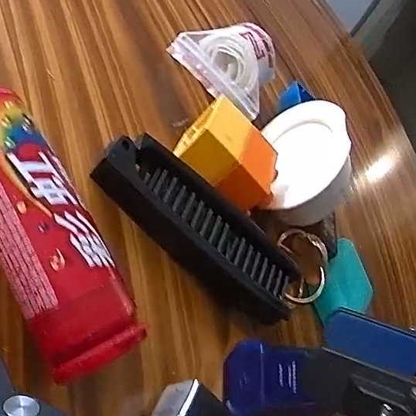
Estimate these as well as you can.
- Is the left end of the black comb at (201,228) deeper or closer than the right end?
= closer
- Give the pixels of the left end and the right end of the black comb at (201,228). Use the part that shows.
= (105,151) and (290,311)
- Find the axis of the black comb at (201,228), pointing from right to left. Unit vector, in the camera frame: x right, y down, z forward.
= [-0.76, -0.59, -0.29]
